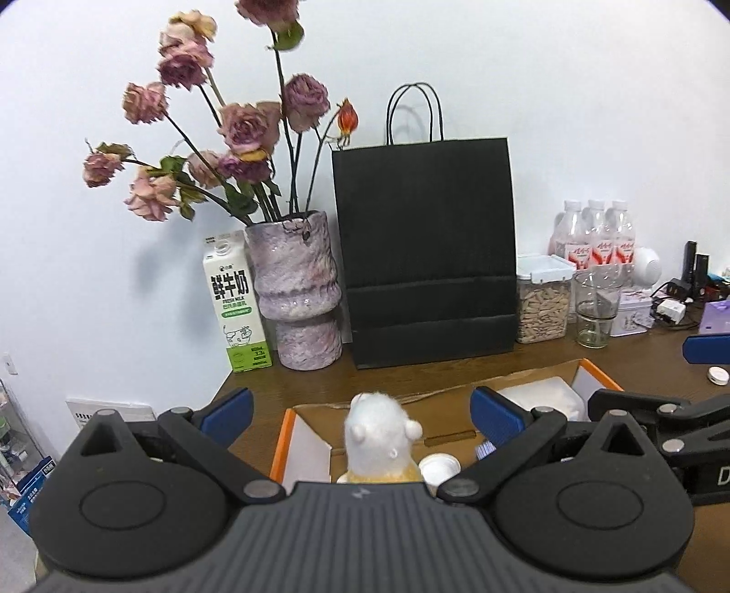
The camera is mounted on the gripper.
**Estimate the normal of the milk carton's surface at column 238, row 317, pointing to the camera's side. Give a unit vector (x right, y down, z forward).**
x=0.21, y=0.26, z=-0.94

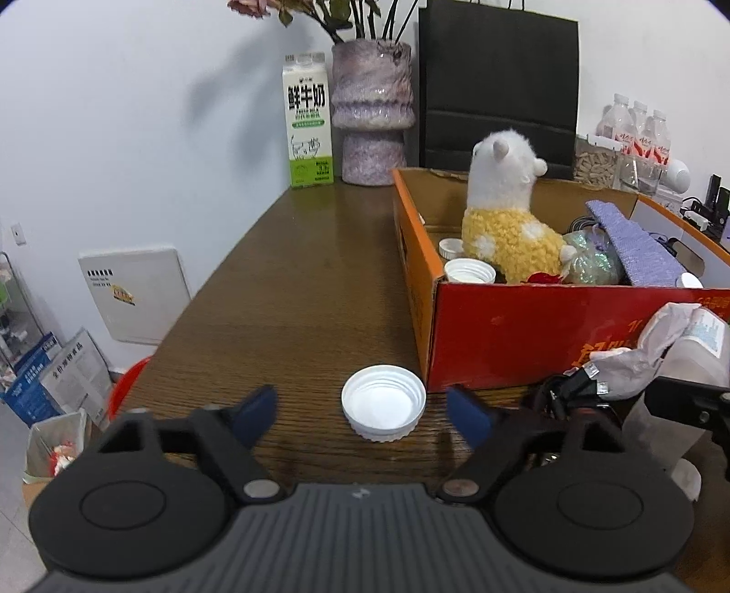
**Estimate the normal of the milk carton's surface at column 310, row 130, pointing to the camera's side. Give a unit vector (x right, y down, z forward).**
x=0.18, y=0.52, z=-0.84

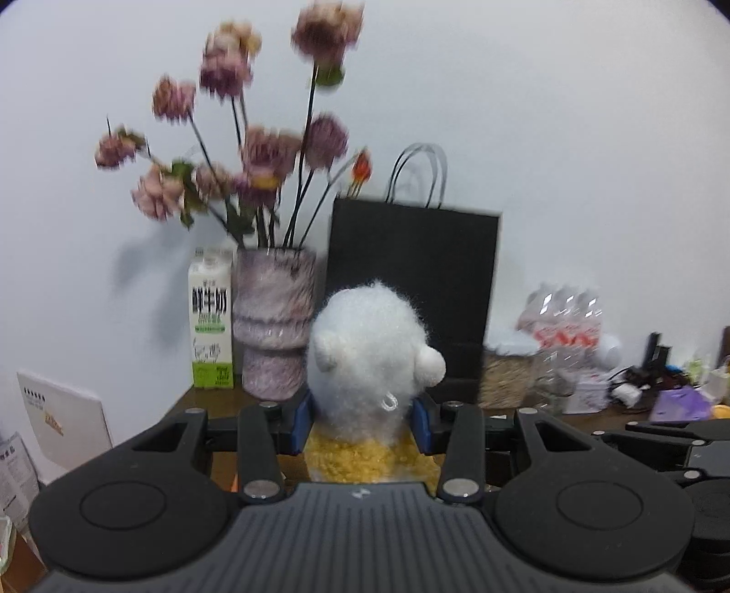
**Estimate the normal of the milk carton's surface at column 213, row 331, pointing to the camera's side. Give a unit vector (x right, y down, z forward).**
x=0.28, y=0.18, z=-0.94

